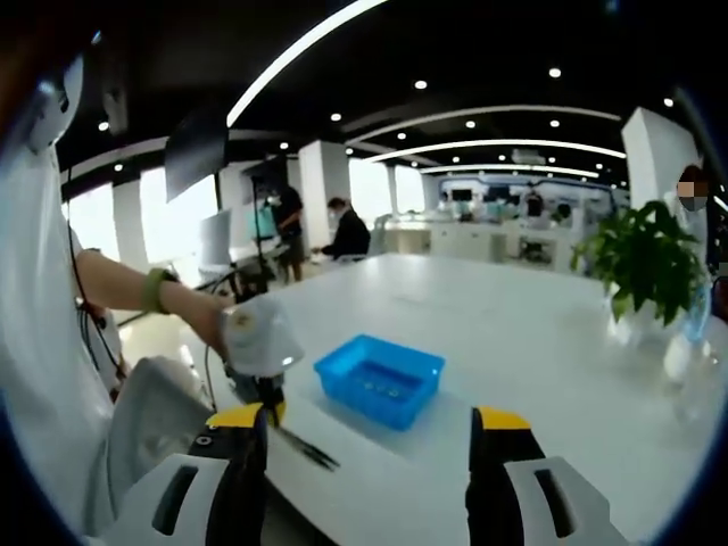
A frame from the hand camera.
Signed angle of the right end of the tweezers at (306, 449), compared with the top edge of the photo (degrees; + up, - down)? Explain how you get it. Ends: right (337, 468); left (277, 427)
Result: -34
